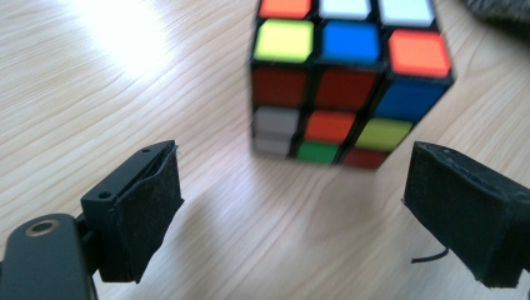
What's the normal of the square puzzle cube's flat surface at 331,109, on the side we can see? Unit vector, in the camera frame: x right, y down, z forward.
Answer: [-0.15, 0.86, -0.49]
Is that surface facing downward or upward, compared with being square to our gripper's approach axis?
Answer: down
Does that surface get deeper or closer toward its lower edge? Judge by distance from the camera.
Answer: deeper
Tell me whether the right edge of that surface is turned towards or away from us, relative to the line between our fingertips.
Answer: towards
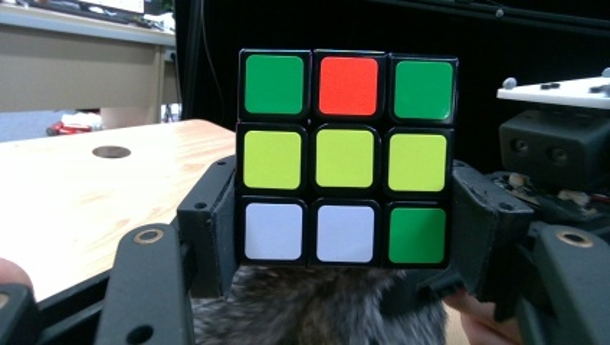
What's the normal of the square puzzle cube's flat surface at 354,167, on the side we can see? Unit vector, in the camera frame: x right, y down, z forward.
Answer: [-0.04, 0.09, -0.99]
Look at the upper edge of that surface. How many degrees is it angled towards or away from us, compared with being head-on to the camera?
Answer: 4 degrees towards
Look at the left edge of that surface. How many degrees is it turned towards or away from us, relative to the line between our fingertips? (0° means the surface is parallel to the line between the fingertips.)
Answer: 2 degrees away
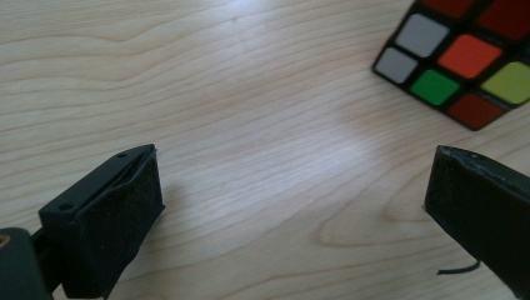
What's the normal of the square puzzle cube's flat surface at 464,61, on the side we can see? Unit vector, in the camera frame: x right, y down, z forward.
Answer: [-0.60, 0.69, -0.41]
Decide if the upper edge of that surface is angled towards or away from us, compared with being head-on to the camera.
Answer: towards
